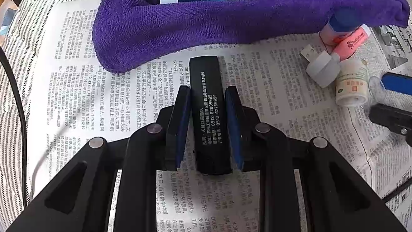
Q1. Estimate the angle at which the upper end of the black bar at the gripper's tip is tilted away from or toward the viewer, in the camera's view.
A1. away by 8 deg

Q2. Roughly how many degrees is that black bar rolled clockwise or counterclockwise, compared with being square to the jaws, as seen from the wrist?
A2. CCW by 6 deg

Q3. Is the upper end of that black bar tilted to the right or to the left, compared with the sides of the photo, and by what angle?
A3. left by 5 deg

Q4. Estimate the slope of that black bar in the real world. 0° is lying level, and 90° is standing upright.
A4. 3 deg

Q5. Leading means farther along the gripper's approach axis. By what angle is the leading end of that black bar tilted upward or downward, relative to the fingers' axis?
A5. up by 45 deg

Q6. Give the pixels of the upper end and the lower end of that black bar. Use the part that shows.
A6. (204, 56) and (214, 175)

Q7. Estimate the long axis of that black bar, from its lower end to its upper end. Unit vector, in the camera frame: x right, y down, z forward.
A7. (-0.08, -0.99, 0.13)

